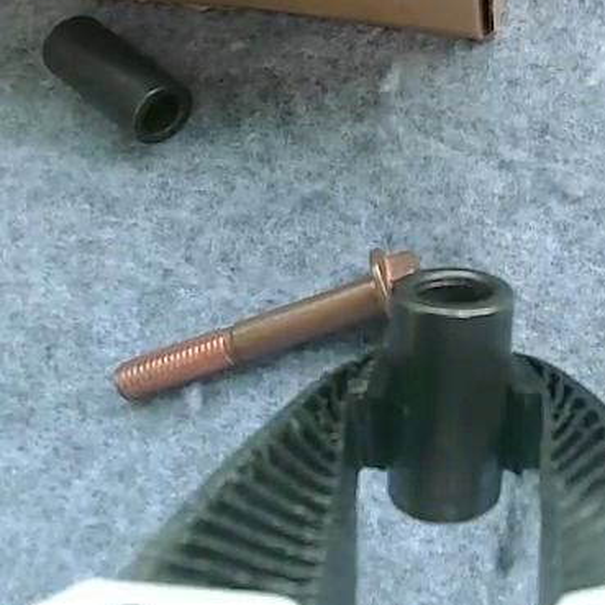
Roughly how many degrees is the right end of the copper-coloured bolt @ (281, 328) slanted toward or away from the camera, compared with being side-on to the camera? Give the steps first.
Ends: right (423, 273); left (118, 391)
Axis, left to right (right, down, forward): [0.89, -0.34, -0.31]
Result: 21° toward the camera.

